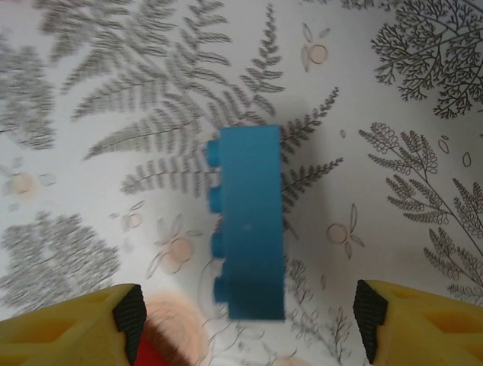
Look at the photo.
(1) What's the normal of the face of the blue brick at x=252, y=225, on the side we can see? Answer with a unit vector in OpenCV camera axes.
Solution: x=-0.13, y=0.07, z=-0.99
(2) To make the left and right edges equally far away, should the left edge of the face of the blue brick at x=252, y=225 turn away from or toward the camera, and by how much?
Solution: turn it 6° toward the camera
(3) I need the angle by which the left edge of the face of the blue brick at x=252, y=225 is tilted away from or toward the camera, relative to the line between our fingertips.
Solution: 7° away from the camera
